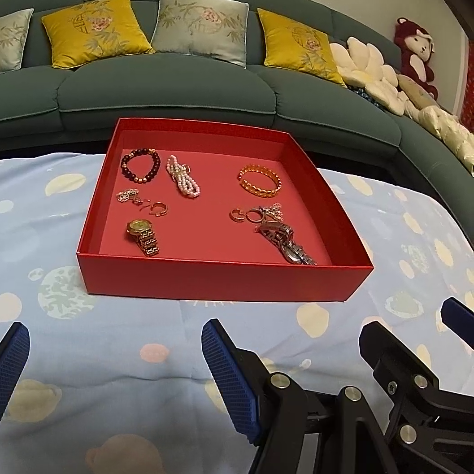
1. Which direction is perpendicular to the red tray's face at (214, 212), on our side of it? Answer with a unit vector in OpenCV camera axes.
x=0.25, y=-0.69, z=-0.68
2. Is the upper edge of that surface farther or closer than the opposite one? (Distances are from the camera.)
farther
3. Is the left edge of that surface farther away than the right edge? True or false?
false
